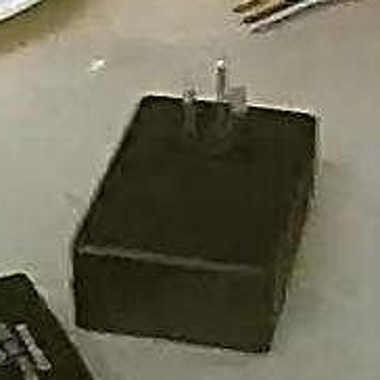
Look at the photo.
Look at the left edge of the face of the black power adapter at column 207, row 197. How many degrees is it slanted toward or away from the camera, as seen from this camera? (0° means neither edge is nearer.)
0 degrees

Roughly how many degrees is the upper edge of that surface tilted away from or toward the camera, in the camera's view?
56 degrees away

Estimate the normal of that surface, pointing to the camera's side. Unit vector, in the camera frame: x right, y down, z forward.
[-0.01, -0.83, -0.56]

